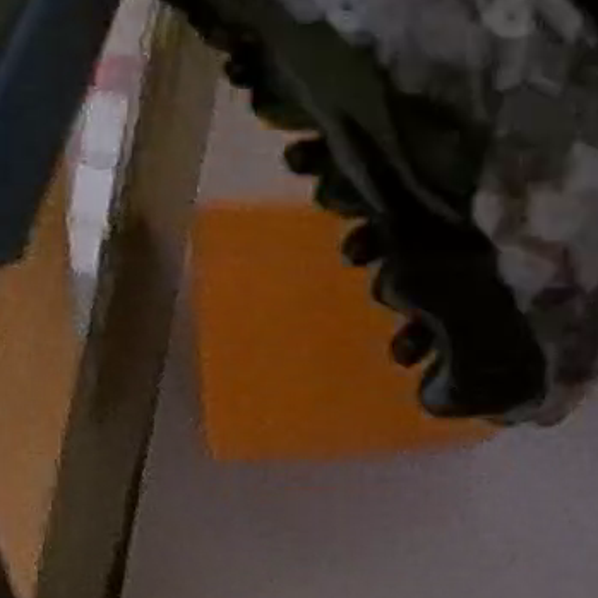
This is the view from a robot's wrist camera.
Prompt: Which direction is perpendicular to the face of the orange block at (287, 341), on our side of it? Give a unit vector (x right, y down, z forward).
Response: (-0.09, -0.09, -0.99)

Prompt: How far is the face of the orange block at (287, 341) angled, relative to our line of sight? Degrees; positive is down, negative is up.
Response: -3

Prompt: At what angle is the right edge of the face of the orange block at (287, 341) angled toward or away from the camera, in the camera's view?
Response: 6 degrees toward

